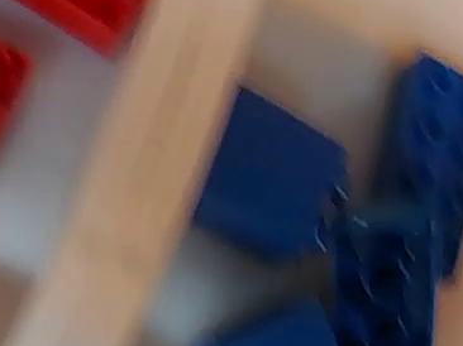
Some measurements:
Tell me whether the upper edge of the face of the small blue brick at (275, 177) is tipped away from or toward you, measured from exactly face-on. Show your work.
Normal (right, down, forward): [0.24, -0.24, -0.94]
Result: away

